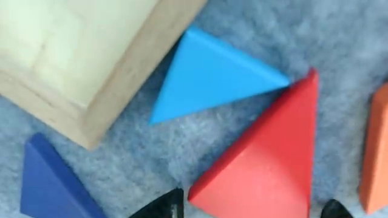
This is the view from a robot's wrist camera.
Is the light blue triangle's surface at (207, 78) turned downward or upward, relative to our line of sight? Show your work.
Normal (right, down, forward): [-0.09, 0.45, -0.89]
Result: downward
